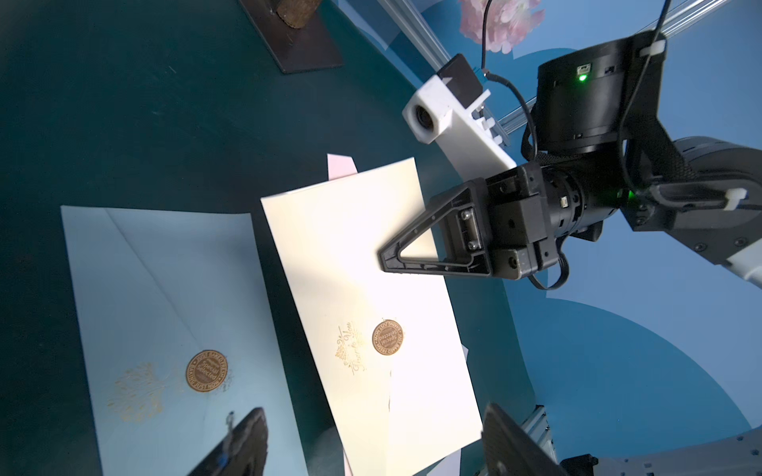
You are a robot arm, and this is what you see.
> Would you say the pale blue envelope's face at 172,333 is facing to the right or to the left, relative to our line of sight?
right
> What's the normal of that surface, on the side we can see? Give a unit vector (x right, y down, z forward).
x=0.73, y=-0.30, z=-0.62
